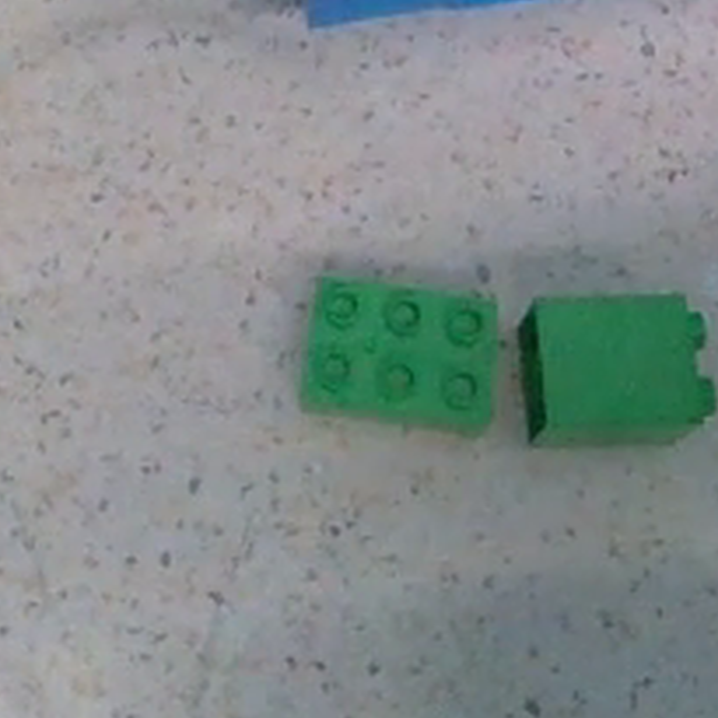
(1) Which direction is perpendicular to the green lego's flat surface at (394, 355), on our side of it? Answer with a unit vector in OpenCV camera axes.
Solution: x=0.04, y=-0.16, z=-0.99
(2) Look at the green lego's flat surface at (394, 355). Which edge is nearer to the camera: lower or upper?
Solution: the lower edge
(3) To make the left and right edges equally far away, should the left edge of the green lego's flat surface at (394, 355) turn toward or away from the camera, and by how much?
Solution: turn it 4 degrees away from the camera
